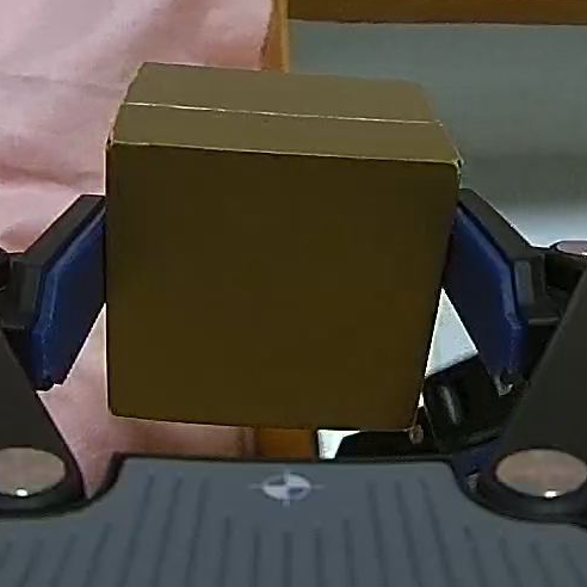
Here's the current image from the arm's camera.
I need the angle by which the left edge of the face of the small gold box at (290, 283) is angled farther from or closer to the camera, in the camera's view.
Closer by 1°

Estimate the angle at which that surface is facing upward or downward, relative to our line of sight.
Down by 33°

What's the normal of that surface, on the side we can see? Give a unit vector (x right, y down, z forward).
(0.01, 0.56, -0.83)

